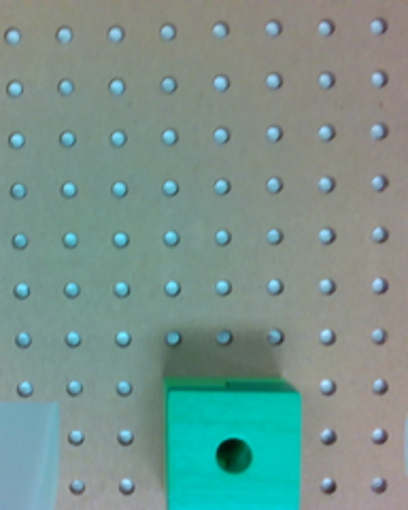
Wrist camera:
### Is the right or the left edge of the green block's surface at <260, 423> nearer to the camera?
Left

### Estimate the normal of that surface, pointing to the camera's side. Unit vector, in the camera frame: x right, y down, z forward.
(0.15, 0.06, -0.99)

